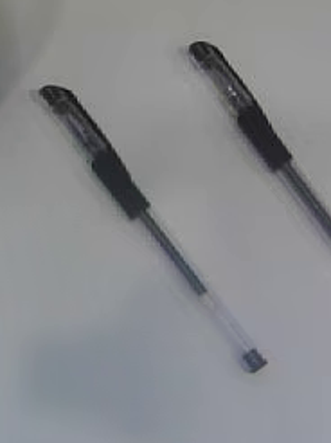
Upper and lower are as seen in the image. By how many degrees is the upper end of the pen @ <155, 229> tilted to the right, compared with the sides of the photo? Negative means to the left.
-37
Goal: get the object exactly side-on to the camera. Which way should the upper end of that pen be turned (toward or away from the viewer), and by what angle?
Turn it toward the viewer by 8°
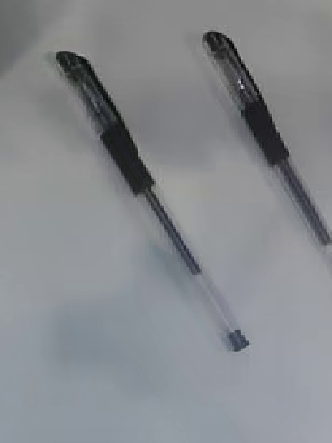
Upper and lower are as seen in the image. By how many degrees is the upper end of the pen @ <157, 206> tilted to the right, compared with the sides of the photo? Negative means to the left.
-31
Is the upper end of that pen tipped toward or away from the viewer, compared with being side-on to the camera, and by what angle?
Away by 7°
